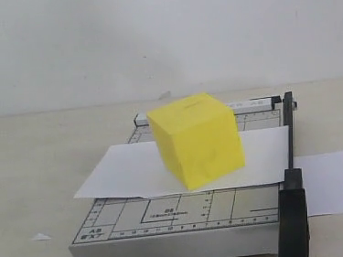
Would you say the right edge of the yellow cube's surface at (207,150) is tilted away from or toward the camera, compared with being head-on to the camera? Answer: Away
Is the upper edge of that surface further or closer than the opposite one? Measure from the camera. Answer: Closer
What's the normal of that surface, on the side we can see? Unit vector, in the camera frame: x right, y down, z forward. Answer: [0.36, 0.34, -0.87]
